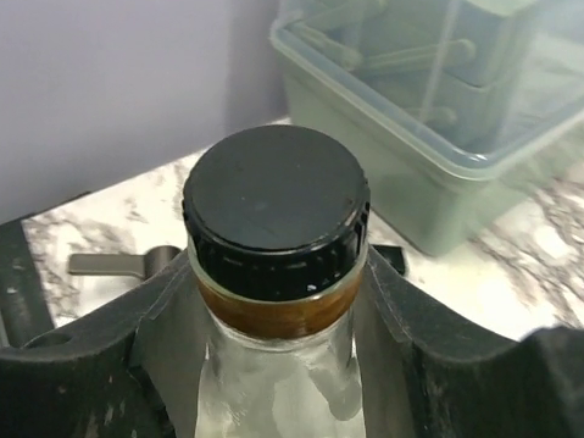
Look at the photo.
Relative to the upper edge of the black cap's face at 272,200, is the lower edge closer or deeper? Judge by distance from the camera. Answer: closer
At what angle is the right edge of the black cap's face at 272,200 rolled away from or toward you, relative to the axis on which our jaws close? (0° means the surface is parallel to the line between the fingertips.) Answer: away from me by 1°
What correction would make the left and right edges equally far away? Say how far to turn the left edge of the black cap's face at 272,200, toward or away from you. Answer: turn it toward me by 5°
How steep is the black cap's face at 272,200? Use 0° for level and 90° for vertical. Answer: 1°
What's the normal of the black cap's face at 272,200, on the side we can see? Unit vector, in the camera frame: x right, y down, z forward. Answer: (-0.03, -0.65, -0.76)
